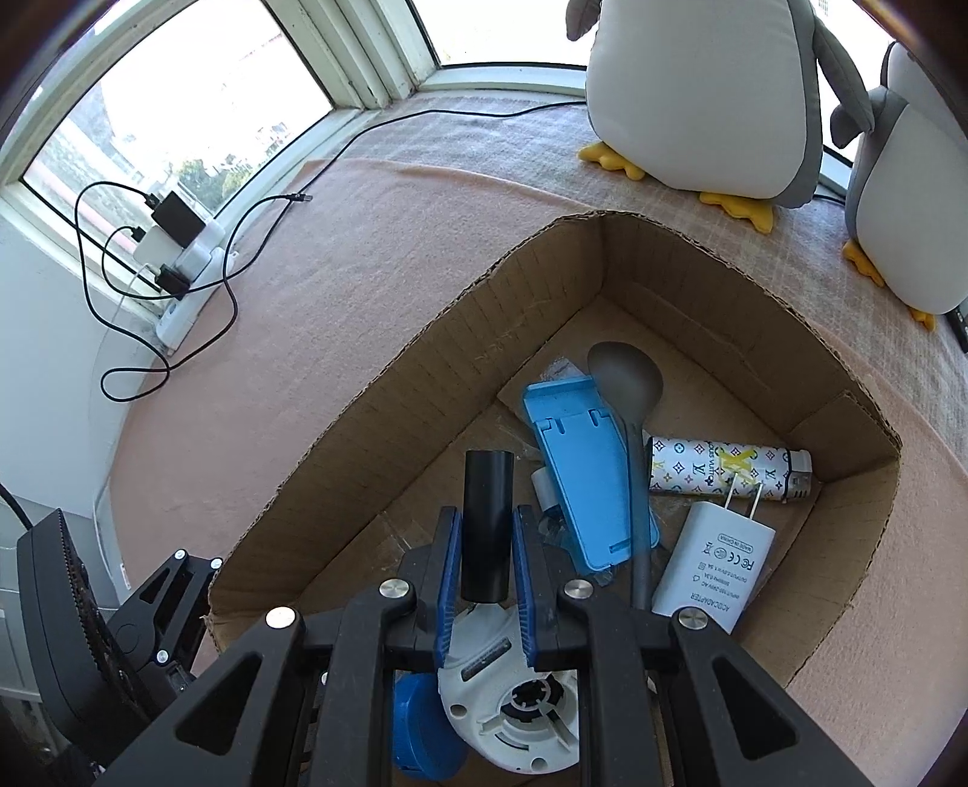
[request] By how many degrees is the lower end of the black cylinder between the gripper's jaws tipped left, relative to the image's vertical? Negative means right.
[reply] 4
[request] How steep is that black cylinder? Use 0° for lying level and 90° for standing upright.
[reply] 4°
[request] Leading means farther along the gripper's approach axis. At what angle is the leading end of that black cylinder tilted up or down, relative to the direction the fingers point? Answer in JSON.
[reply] {"direction": "up", "degrees": 62}
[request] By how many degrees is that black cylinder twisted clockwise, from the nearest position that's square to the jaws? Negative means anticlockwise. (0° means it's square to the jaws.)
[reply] 4
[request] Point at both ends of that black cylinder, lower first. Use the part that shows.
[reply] (482,602) and (492,450)
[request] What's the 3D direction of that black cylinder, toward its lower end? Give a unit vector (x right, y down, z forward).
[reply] (-0.06, 0.95, -0.30)
